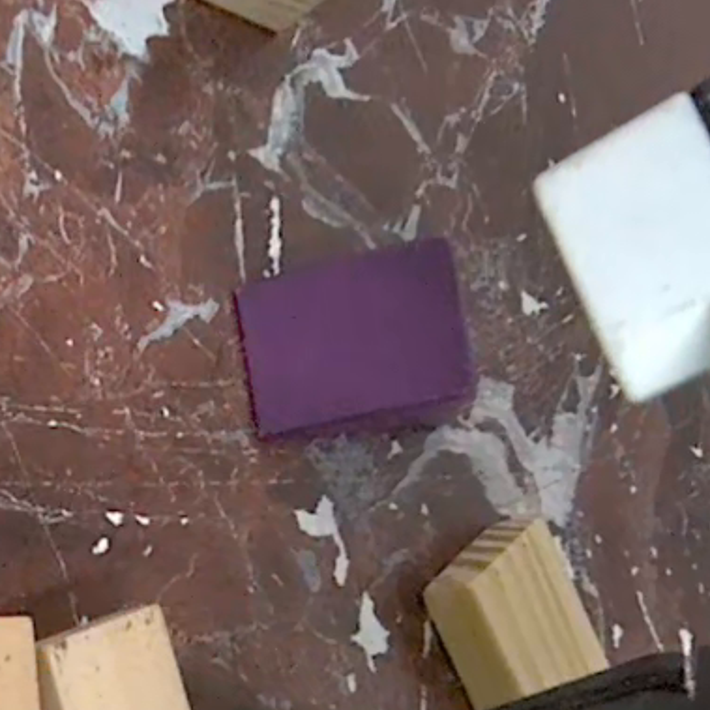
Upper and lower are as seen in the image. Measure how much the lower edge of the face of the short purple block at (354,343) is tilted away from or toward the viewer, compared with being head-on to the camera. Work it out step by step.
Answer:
Normal (right, down, forward): x=-0.02, y=-0.16, z=-0.99
Result: Toward by 10°.
